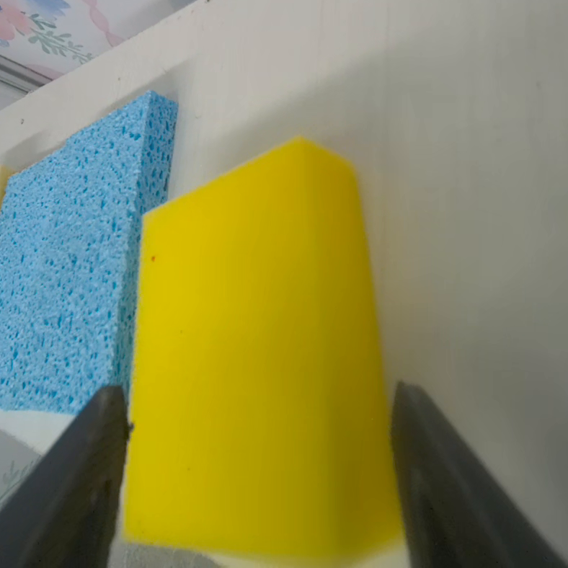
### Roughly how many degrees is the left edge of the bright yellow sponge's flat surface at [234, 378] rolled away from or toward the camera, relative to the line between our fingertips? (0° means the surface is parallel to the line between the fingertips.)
40 deg away from the camera

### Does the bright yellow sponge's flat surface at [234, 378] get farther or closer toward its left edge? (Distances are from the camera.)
farther

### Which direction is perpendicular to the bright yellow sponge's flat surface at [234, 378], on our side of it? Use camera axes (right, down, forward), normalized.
[-0.60, -0.19, -0.77]

